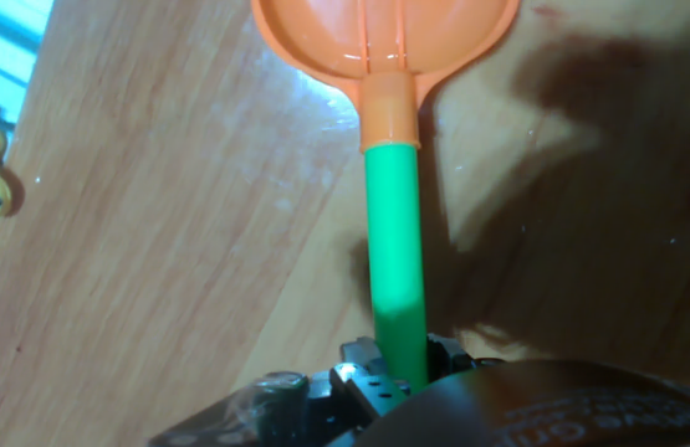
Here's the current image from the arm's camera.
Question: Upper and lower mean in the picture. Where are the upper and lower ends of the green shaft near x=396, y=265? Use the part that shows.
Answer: x=389, y=144 and x=404, y=390

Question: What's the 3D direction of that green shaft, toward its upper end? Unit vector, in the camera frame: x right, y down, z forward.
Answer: [-0.05, -0.99, 0.14]

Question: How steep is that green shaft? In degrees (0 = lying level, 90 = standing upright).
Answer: 21°

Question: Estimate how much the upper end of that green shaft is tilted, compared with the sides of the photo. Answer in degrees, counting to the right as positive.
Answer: -3

